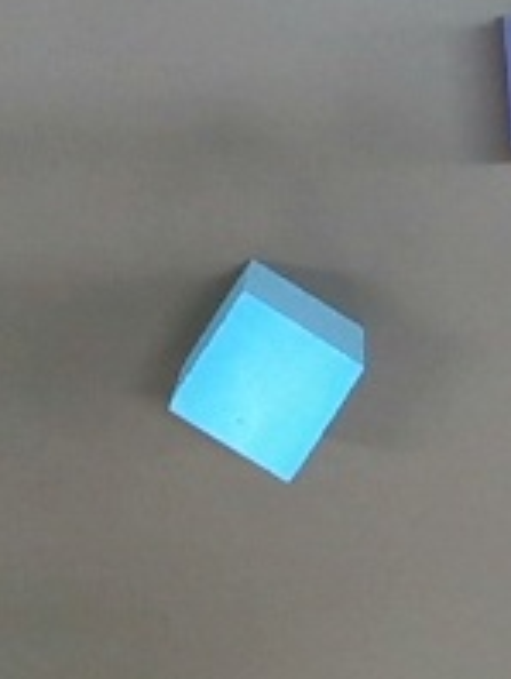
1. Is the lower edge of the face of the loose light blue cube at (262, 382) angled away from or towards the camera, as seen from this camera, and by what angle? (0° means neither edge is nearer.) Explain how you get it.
Normal (right, down, forward): x=-0.09, y=0.28, z=-0.96
Result: Away by 18 degrees
